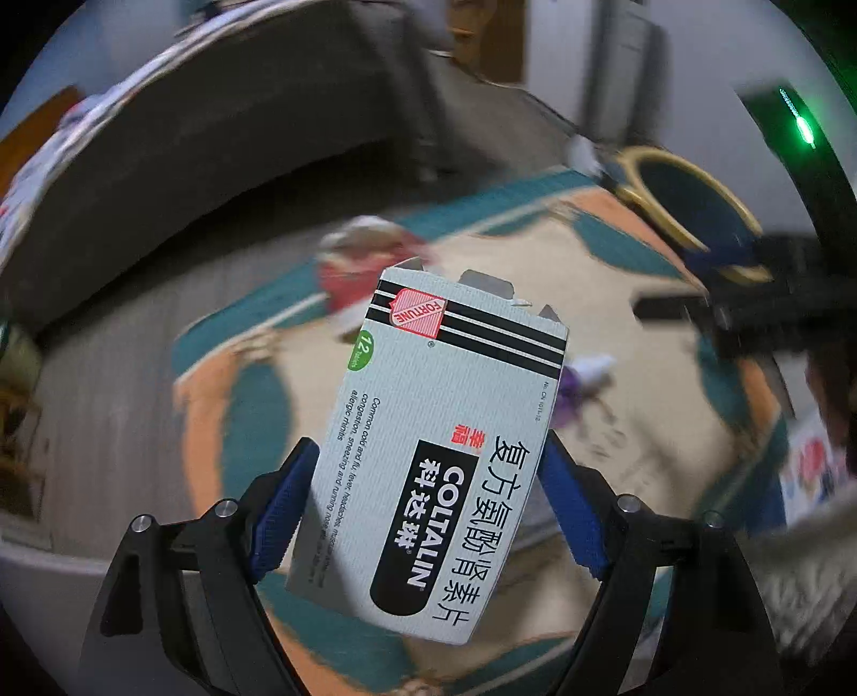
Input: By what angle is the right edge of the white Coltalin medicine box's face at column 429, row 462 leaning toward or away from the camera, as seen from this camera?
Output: 4 deg away
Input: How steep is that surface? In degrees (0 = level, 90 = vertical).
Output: 13 deg
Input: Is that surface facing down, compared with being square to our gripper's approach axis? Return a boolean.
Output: False
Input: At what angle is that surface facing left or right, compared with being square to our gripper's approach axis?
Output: 3 deg right
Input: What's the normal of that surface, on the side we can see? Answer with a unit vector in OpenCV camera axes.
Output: (0.06, -0.28, -0.96)
